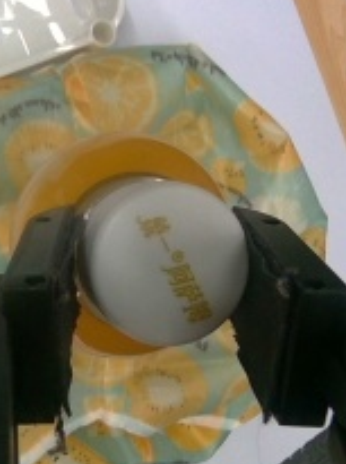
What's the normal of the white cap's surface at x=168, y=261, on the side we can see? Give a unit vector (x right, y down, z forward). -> (0.24, -0.04, -0.97)
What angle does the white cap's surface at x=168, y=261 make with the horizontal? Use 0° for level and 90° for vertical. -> 13 degrees.
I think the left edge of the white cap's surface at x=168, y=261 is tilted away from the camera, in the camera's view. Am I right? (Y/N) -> N
